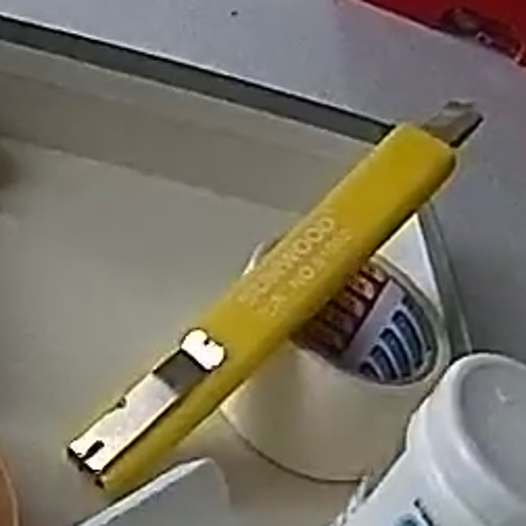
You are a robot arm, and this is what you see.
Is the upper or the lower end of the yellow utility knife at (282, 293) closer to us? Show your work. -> Ends: lower (89, 479); upper (466, 99)
Axis, upper to lower (right, down, forward): [-0.67, 0.64, -0.37]
Result: lower
